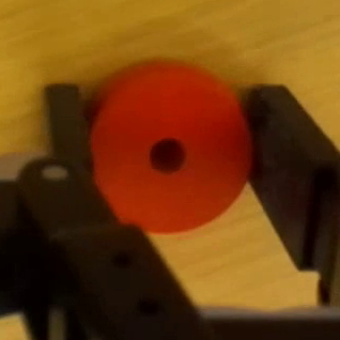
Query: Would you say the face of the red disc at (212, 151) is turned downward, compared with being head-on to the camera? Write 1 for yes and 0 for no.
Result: 1
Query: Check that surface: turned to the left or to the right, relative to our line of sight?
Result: right
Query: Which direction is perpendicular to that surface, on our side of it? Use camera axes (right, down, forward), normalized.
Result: x=0.22, y=0.32, z=-0.92
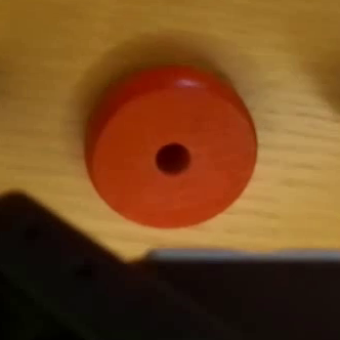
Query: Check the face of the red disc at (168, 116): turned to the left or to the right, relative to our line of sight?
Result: right
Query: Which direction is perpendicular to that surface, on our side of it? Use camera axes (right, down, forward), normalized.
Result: x=0.17, y=0.54, z=-0.82
